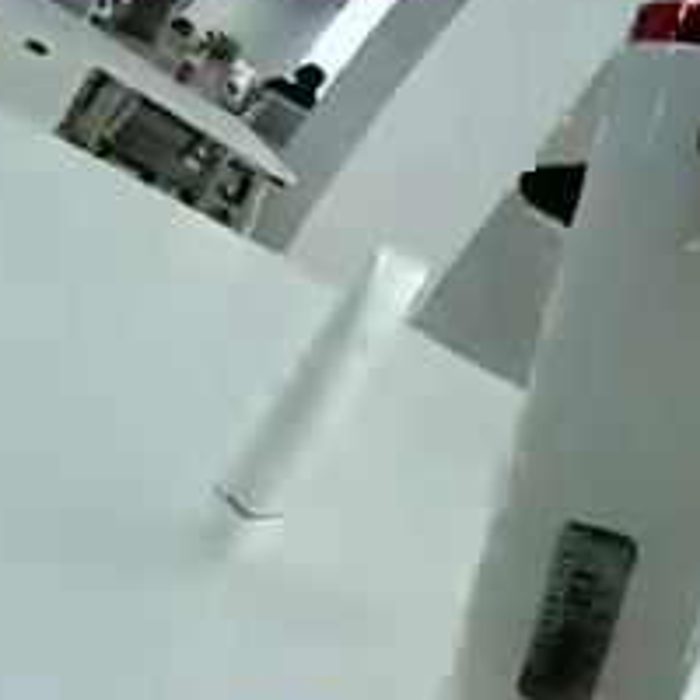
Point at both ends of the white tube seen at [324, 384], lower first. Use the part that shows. [246, 518] and [407, 253]
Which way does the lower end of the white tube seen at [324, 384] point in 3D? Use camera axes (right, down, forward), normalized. x=-0.51, y=0.82, z=0.24
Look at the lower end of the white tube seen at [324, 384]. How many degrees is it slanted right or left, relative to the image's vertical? left by 31°
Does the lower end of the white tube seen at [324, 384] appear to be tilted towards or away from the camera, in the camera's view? away from the camera
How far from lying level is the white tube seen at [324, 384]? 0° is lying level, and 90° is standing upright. 88°
